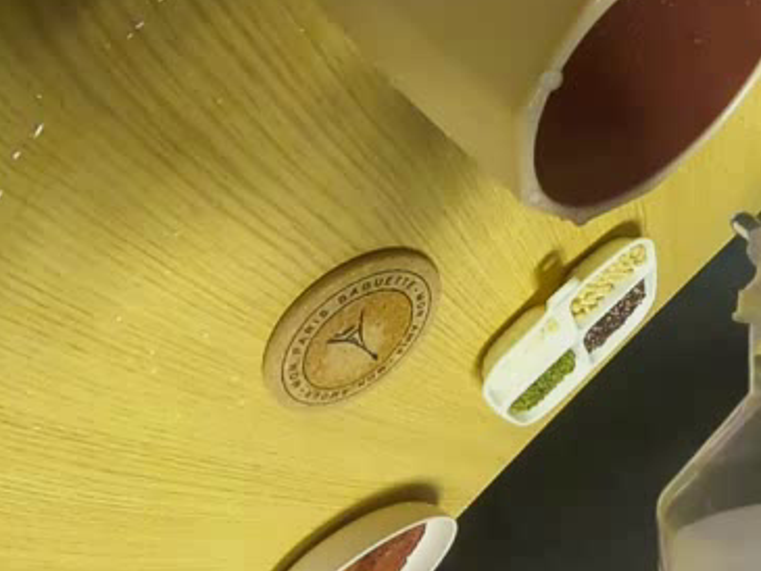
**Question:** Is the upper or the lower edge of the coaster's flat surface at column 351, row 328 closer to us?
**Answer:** upper

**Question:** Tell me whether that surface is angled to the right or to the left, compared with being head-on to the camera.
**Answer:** right

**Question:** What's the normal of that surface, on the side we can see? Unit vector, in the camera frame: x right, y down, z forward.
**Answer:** [0.58, 0.52, -0.62]

